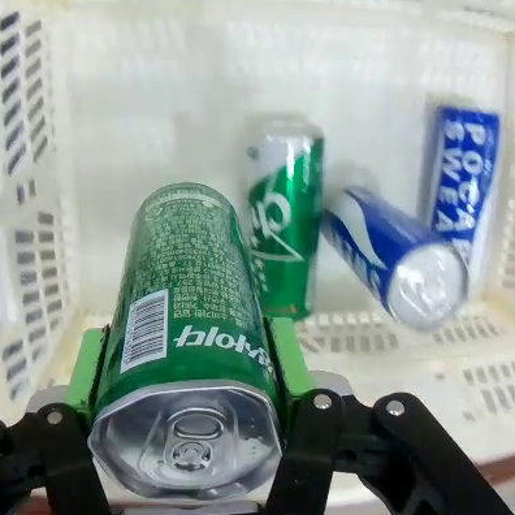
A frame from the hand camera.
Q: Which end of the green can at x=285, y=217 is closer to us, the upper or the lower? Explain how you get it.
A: Ends: upper x=286, y=116; lower x=282, y=318
Axis, lower to upper (right, down, forward): x=0.01, y=-0.94, z=-0.35
Result: upper
